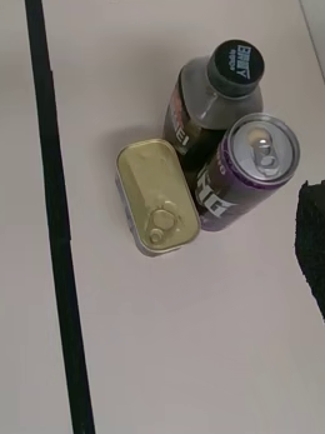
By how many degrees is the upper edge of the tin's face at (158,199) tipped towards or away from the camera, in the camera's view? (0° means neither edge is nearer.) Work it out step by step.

Normal (right, down, forward): (0.10, -0.20, -0.97)
Result: away by 14°

